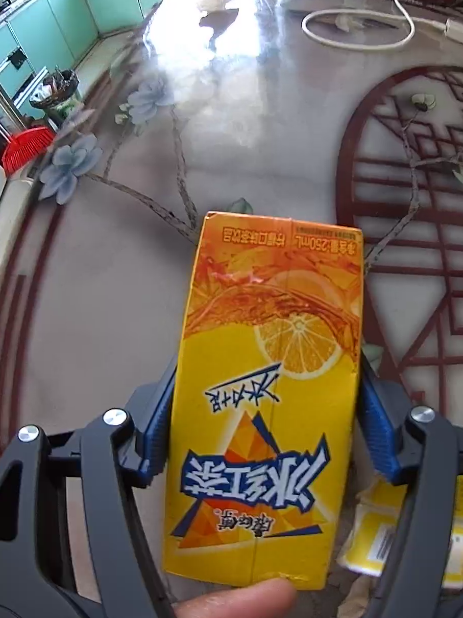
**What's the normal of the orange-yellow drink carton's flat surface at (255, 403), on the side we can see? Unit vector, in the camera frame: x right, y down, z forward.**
[-0.09, -0.23, -0.97]

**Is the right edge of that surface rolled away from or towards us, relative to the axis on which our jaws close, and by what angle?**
1 degree away from us

